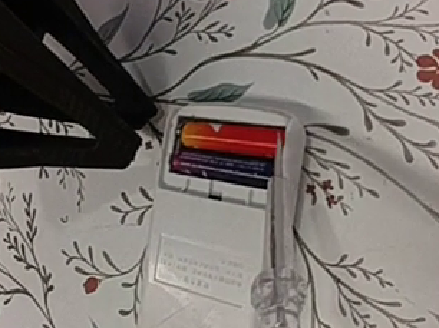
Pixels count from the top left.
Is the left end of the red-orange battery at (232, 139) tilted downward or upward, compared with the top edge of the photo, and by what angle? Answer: Upward by 7°
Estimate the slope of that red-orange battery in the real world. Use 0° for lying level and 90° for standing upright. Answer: 0°
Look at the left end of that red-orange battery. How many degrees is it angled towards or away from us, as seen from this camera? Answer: Away from us by 31°
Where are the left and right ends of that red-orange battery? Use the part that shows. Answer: (179, 133) and (284, 146)
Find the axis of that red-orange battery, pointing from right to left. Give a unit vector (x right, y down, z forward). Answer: x=-0.84, y=-0.13, z=0.52
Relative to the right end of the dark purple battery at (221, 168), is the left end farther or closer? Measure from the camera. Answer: Farther
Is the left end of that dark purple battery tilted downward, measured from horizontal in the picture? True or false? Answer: False
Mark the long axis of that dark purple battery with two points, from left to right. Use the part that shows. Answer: (171, 160) and (272, 176)
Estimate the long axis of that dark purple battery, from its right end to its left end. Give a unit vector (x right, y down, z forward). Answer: x=-0.85, y=-0.12, z=0.51
